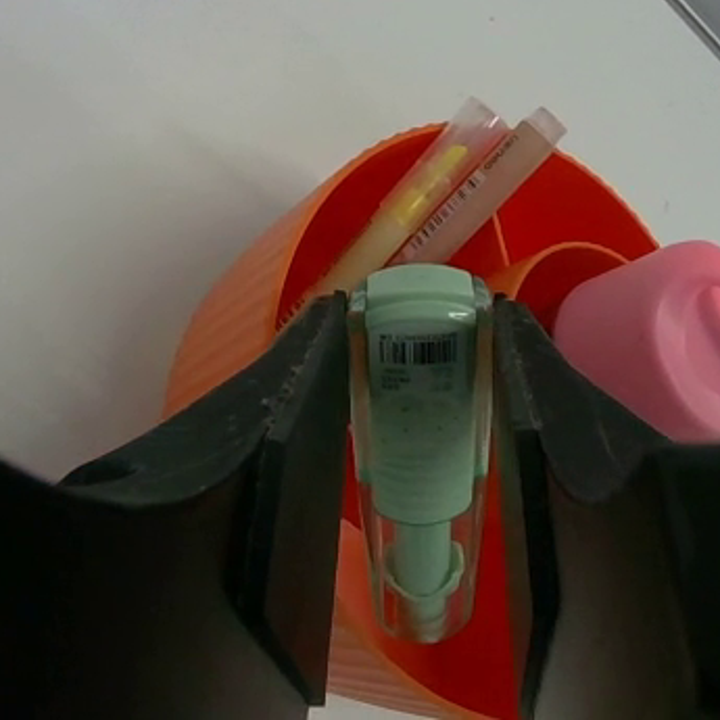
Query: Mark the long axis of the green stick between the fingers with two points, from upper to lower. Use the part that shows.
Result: x=422, y=263 and x=422, y=644
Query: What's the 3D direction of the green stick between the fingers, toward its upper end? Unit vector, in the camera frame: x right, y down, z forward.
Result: x=-0.04, y=-0.83, z=-0.56
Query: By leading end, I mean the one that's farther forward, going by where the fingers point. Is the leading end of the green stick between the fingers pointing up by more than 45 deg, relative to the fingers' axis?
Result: yes
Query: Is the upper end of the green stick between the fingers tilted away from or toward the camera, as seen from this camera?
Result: toward the camera
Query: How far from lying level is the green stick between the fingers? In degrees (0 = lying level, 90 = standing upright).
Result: 40 deg
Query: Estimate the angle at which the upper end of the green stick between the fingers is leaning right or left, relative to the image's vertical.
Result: 0 deg
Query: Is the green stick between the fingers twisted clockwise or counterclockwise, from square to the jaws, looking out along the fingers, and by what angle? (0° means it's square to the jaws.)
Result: 2 deg clockwise
